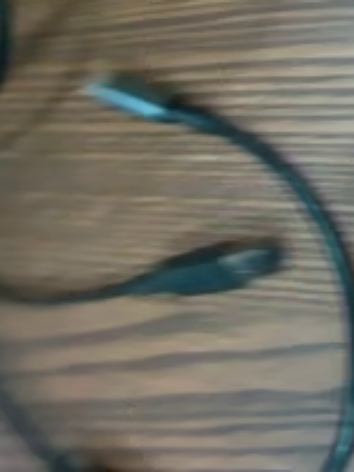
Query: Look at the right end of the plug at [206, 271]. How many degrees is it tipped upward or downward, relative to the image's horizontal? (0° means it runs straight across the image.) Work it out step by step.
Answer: Ends: right [282, 254]; left [127, 288]
Result: 12 degrees upward
